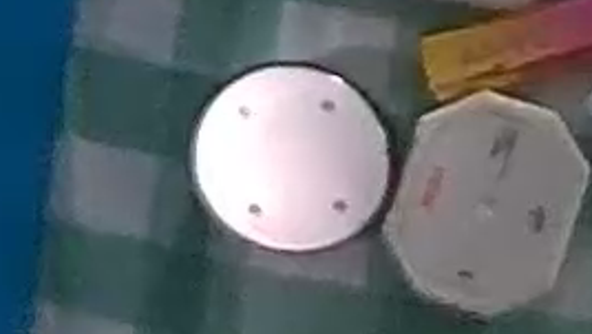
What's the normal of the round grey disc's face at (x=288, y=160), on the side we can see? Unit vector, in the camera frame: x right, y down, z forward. (-0.21, 0.03, -0.98)
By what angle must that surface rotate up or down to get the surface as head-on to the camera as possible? Turn it 1° up
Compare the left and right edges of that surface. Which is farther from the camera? Left
